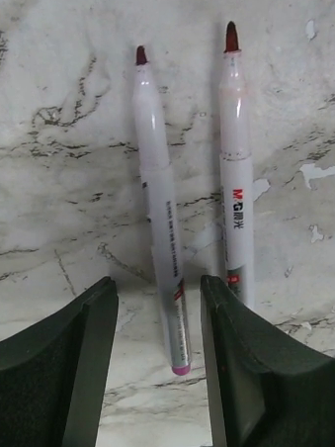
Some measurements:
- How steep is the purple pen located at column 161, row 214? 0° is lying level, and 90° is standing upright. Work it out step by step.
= Ends: upper column 139, row 45; lower column 183, row 375
Axis, lower to upper (right, down, forward): (-0.11, -0.86, -0.51)
Up: (0.06, 0.54, -0.84)
Result: 3 degrees
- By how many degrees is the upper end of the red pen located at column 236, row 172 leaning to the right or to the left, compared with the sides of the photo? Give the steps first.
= Ends: upper column 229, row 22; lower column 242, row 308
Result: To the left by 3 degrees
